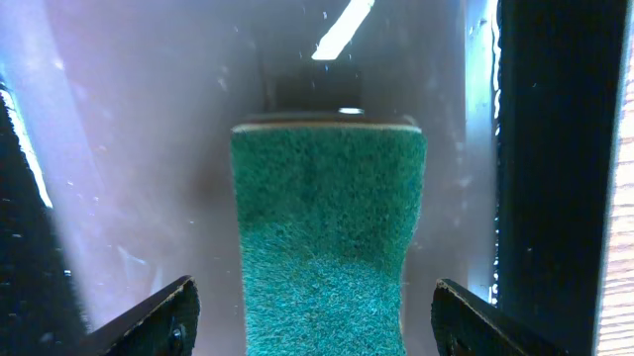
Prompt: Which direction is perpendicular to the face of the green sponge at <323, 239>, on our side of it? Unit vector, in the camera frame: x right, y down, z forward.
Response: x=0.02, y=0.28, z=-0.96

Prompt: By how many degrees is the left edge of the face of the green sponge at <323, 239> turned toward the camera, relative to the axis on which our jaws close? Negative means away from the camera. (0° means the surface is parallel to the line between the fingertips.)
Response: 1

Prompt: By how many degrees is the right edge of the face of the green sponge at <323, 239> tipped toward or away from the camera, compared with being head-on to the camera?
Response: 2 degrees away

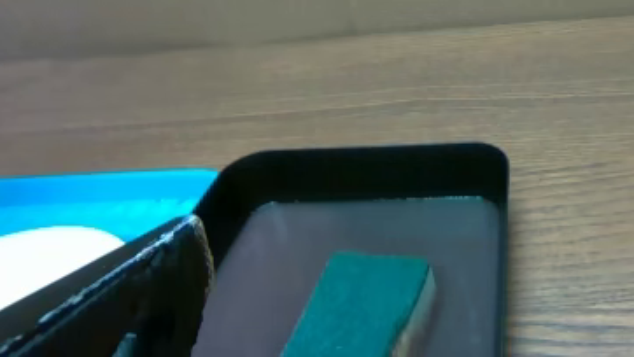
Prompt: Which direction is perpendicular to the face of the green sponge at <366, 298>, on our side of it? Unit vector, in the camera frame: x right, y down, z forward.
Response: x=-0.24, y=-0.77, z=-0.59

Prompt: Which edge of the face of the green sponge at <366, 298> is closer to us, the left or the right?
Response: right

